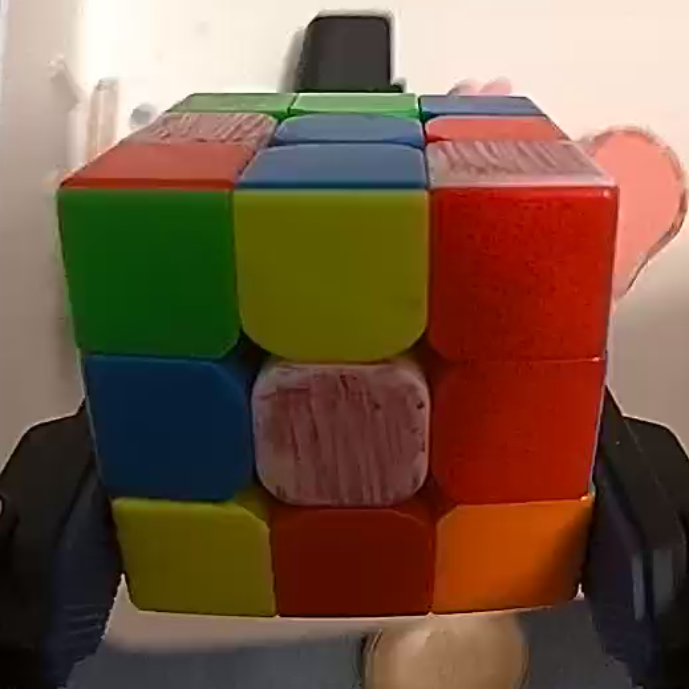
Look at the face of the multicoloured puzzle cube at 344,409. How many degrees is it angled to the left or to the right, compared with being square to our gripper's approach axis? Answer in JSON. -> {"direction": "left", "degrees": 2}
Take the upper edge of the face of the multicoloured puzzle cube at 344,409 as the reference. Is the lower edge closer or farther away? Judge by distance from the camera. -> Farther away
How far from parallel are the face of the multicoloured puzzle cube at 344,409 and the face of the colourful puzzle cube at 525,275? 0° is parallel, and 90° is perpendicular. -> 1 deg
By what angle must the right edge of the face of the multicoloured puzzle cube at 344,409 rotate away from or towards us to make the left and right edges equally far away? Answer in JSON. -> {"turn": "away", "degrees": 1}
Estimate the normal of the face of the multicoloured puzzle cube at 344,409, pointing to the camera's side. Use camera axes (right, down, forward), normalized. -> x=-0.02, y=0.43, z=-0.90
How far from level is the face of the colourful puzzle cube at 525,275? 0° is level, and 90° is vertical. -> 31 deg
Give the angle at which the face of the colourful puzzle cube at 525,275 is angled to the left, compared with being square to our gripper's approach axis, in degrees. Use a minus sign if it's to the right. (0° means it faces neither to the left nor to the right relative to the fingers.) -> 2
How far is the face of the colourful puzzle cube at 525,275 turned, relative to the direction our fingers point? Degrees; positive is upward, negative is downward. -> 3
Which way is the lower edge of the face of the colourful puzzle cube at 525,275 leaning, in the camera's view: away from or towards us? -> Away
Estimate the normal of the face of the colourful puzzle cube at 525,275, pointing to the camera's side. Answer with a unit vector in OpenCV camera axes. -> x=-0.01, y=0.45, z=-0.89
